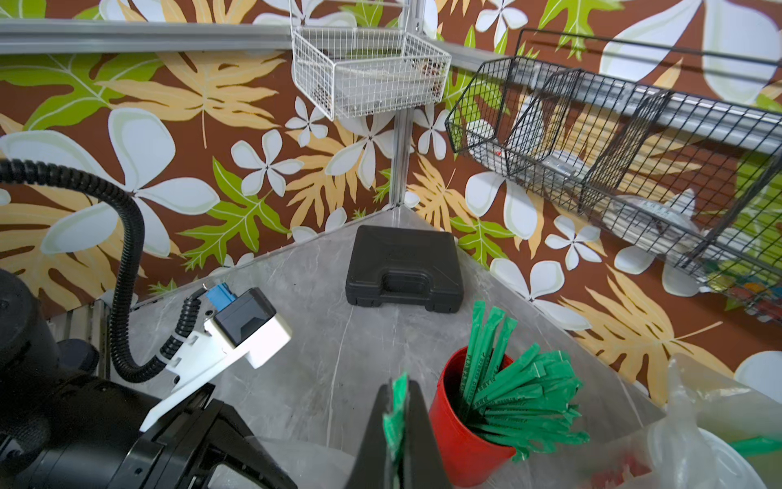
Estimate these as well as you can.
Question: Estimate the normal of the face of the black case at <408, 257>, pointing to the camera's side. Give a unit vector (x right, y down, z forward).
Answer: [0.06, -0.76, -0.65]

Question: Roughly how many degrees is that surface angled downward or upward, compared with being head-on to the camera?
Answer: 47° upward.

